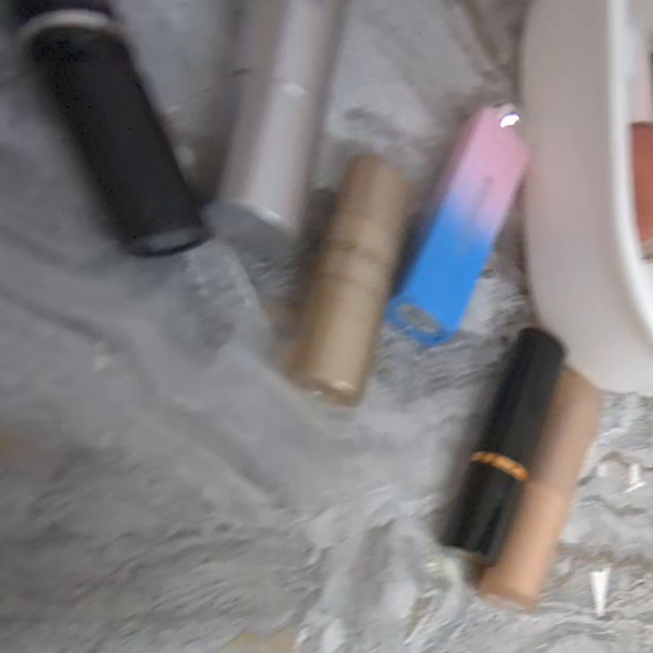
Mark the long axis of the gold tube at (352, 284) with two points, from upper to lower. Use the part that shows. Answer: (384, 159) and (323, 398)
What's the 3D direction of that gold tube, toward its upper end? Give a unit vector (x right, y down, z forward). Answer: (0.29, -0.90, 0.32)
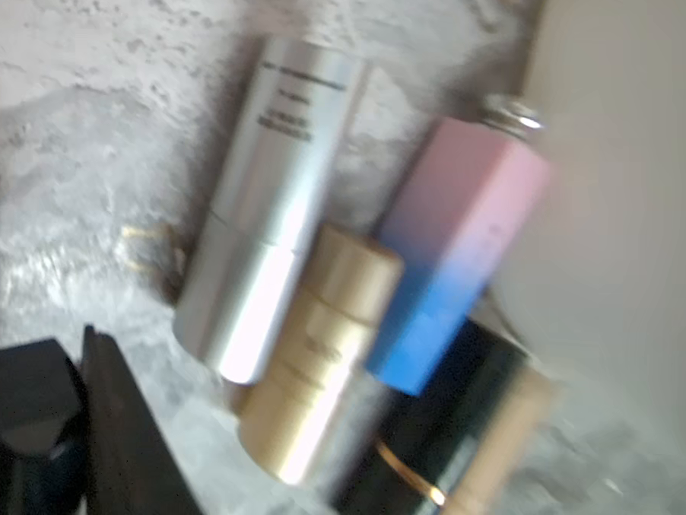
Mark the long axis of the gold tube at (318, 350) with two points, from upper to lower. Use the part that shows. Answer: (364, 237) and (268, 472)
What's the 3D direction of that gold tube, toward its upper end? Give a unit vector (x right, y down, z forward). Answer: (0.40, -0.89, -0.23)
